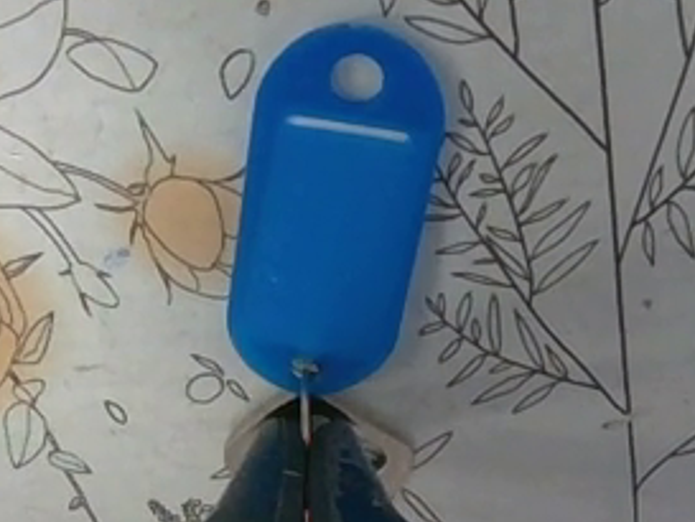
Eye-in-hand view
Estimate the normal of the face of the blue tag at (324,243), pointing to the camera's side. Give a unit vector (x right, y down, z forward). (0.00, 0.49, -0.87)
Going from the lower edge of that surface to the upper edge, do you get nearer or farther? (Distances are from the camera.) nearer
